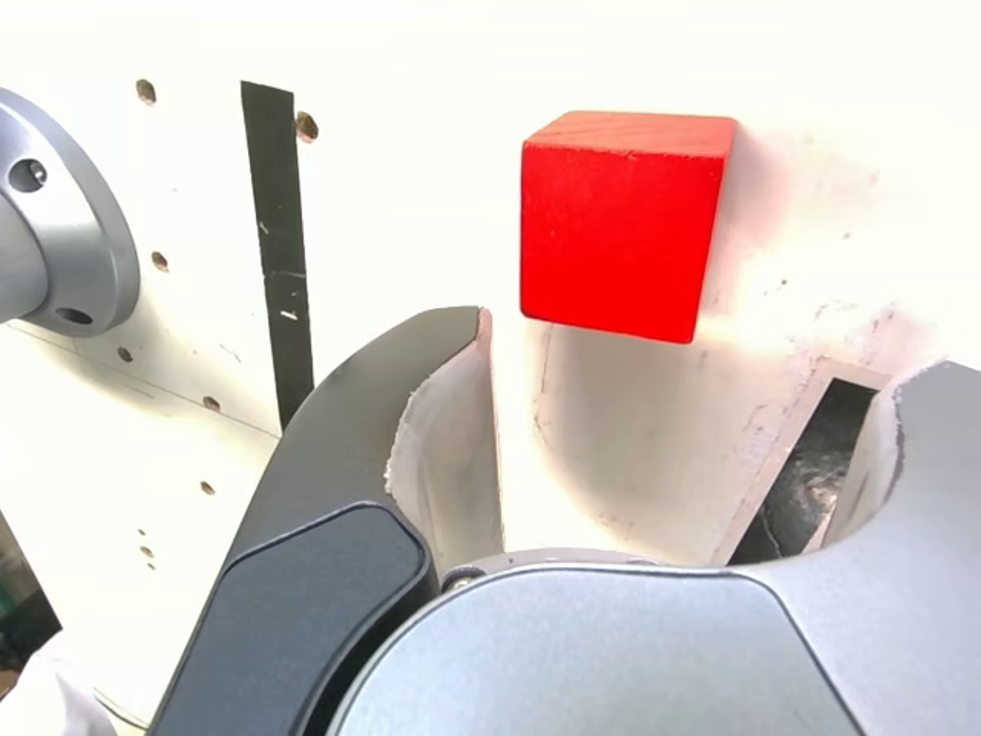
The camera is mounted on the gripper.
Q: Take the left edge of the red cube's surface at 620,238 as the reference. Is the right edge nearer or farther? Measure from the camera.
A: Nearer
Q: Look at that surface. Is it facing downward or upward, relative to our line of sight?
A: Downward
